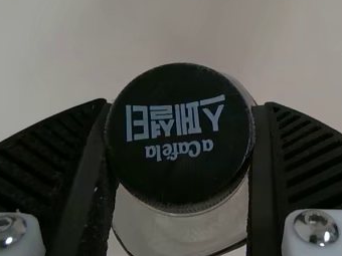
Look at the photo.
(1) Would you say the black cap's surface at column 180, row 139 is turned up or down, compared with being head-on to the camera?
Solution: up
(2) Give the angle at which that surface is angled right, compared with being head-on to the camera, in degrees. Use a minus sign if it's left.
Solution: -6
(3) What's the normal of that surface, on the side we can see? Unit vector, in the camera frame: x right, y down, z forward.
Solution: (-0.12, -0.29, -0.95)
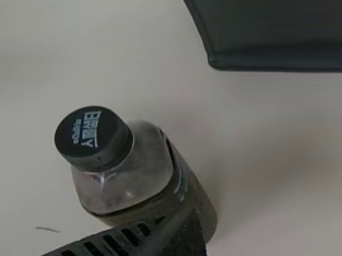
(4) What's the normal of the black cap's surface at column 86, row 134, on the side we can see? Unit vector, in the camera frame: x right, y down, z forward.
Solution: (-0.32, -0.48, -0.82)
